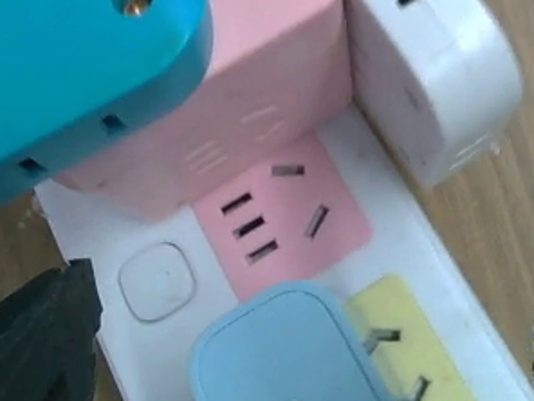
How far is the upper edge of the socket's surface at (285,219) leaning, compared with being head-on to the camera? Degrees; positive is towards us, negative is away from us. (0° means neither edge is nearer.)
-7
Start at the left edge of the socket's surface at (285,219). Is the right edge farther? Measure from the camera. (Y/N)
N
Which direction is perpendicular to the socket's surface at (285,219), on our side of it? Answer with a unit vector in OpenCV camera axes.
(-0.18, -0.14, -0.97)
